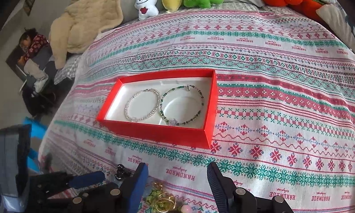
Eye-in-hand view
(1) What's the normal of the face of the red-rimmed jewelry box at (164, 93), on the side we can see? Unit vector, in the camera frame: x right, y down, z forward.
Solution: x=-0.33, y=-0.47, z=-0.82
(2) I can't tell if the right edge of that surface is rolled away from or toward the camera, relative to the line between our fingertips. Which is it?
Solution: toward the camera
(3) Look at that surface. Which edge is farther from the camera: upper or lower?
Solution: the upper edge
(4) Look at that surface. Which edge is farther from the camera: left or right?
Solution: the left edge
